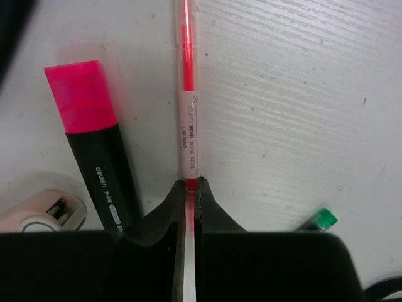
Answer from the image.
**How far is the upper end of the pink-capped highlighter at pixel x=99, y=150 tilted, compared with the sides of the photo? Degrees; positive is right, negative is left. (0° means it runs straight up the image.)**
-18

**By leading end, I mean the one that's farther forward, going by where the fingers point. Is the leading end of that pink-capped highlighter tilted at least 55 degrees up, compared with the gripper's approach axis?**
yes

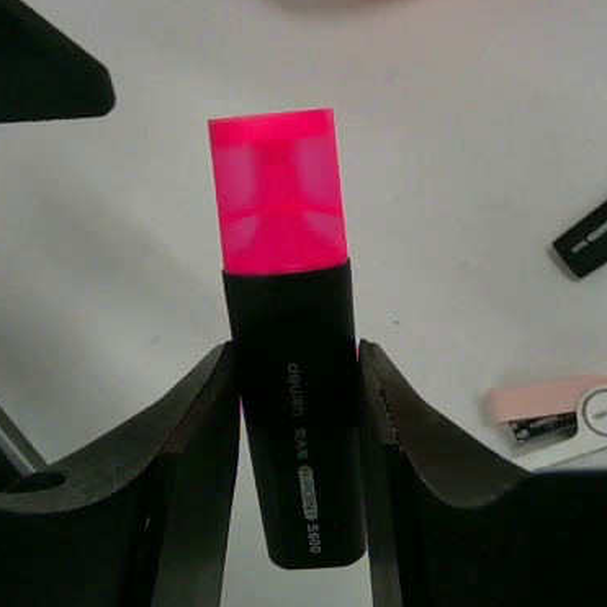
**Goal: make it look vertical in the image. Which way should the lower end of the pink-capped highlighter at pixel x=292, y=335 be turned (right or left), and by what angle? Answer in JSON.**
{"turn": "left", "degrees": 6}

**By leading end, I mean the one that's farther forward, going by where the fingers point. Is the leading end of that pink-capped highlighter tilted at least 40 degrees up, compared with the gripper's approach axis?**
yes

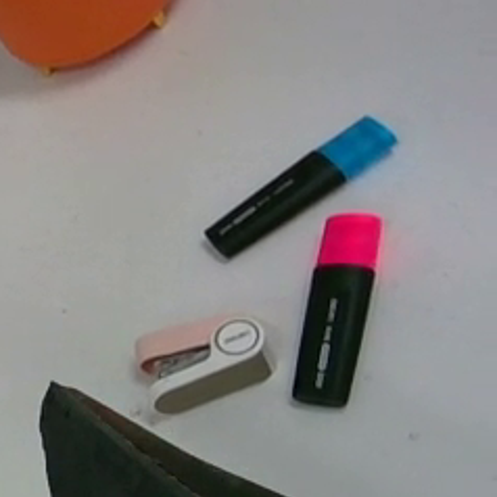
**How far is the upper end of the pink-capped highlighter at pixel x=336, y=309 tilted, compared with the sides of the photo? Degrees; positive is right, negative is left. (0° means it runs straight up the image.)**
11

